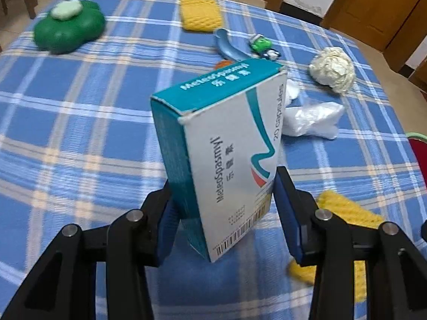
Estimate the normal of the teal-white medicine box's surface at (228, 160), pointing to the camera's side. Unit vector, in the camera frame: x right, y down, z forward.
[0.62, 0.44, -0.65]
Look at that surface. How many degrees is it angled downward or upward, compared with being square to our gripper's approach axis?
Downward by 9 deg
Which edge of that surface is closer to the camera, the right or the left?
The left edge
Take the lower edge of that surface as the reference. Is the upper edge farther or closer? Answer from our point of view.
Closer
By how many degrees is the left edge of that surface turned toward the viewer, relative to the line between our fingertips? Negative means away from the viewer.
42
